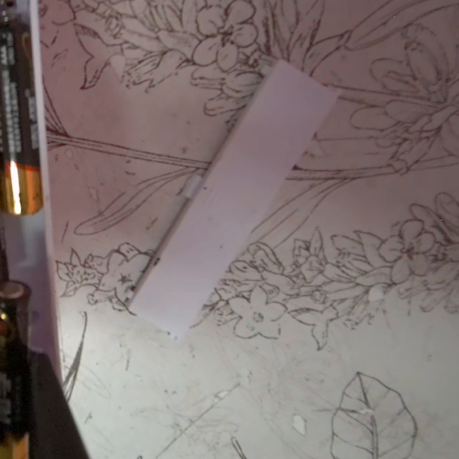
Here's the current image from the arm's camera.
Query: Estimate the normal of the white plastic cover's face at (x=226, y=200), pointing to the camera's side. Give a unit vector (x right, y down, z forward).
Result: x=0.48, y=0.32, z=-0.82
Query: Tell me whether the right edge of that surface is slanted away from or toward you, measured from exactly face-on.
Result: Away
